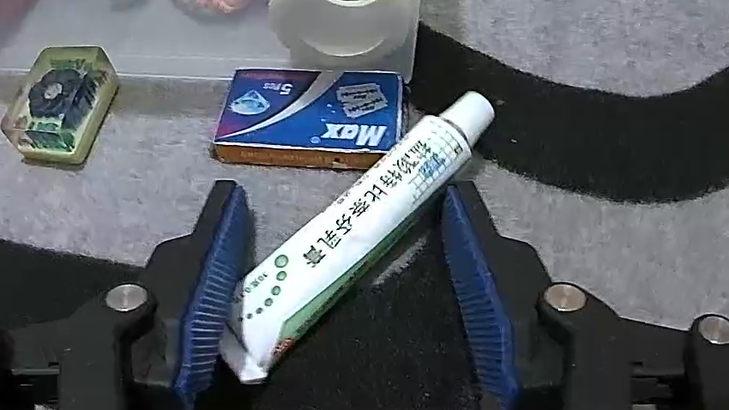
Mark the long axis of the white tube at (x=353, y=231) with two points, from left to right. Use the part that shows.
(x=217, y=357) and (x=483, y=97)

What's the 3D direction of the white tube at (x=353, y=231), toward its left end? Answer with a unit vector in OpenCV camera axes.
x=-0.68, y=0.67, z=-0.29

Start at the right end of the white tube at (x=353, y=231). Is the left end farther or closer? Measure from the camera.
Closer.

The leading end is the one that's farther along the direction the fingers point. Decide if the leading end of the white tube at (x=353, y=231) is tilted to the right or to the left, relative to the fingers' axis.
Right.

